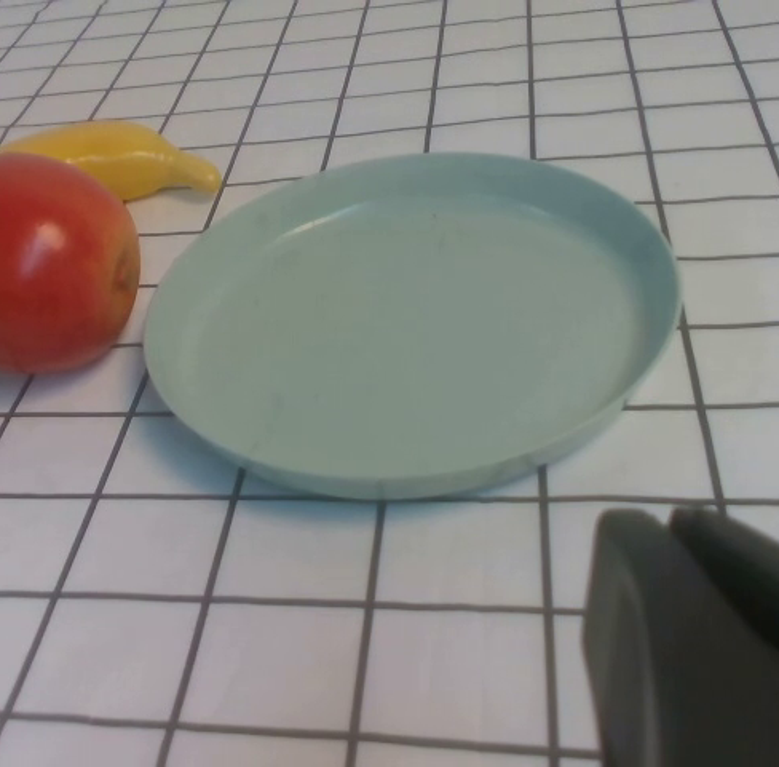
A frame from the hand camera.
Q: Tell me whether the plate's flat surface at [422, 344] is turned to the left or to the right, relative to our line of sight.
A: left
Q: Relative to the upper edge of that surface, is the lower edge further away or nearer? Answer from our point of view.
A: nearer
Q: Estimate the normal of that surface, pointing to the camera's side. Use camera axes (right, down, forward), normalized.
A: (-0.12, -0.74, -0.66)
